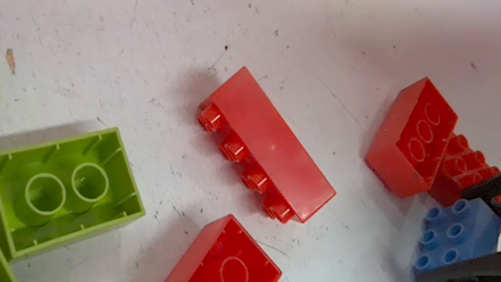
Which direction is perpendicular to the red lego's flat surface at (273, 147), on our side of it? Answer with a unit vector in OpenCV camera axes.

[0.29, -0.12, -0.95]

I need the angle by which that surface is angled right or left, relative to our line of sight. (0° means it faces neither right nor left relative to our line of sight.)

20 degrees right

